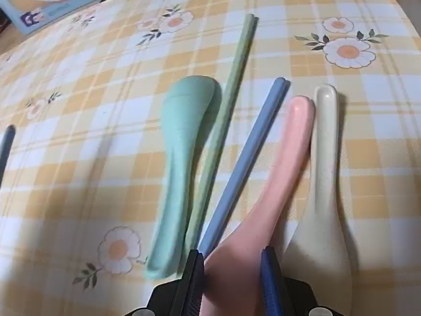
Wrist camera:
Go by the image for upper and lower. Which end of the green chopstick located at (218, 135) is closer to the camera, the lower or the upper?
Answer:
Lower
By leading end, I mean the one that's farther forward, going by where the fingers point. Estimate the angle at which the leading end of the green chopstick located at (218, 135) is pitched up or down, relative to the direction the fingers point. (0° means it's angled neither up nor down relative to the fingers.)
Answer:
51 degrees up
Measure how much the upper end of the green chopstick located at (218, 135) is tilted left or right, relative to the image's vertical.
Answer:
15 degrees right
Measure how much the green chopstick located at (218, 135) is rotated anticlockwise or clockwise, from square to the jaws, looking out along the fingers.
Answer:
15 degrees clockwise
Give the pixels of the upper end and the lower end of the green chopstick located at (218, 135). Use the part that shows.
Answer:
(253, 14) and (187, 258)
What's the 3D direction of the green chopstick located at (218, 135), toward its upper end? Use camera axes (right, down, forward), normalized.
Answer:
[0.23, -0.85, 0.48]
